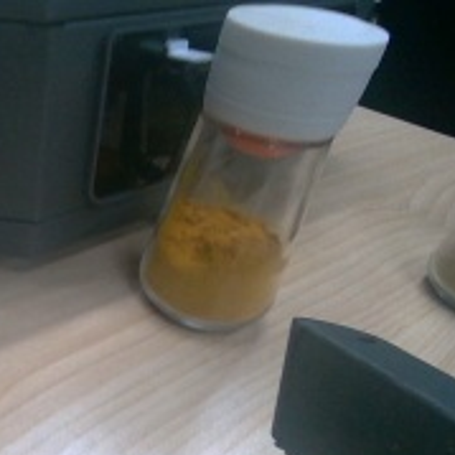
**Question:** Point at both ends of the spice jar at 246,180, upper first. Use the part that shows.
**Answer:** 313,7 and 189,325

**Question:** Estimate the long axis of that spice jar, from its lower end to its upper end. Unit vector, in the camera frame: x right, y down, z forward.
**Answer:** (0.29, -0.84, -0.46)

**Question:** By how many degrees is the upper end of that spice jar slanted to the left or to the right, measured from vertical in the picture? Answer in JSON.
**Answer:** {"direction": "right", "degrees": 21}

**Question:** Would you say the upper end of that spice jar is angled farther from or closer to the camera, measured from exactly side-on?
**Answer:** Closer

